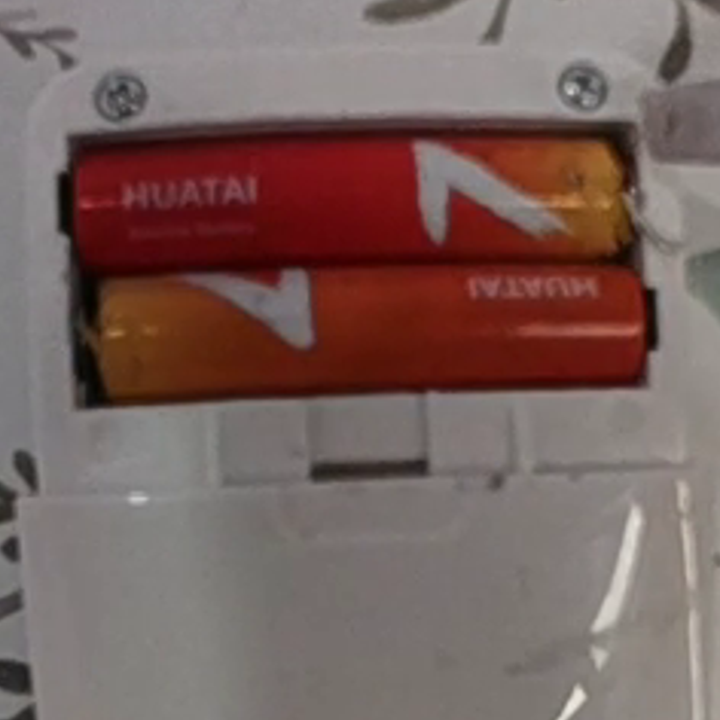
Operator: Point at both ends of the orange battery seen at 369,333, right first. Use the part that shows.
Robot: 648,333 and 89,343
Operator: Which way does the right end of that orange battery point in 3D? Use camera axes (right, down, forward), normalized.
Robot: (1.00, -0.02, 0.06)
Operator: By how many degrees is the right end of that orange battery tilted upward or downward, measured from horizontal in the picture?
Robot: 1 degree upward.
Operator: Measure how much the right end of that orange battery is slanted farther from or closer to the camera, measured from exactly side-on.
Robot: 4 degrees farther from the camera.
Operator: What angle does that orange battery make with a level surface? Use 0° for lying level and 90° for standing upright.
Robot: 2 degrees.
